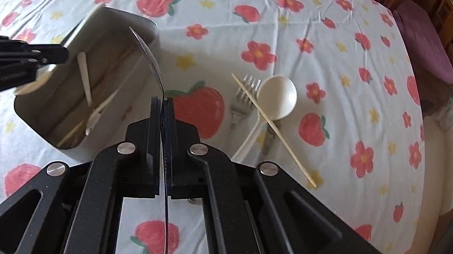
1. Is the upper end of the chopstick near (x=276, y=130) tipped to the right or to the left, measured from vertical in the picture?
Left
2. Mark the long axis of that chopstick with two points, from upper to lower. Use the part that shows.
(x=232, y=73) and (x=315, y=188)
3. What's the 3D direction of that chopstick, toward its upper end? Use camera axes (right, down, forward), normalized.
[-0.58, -0.81, 0.09]
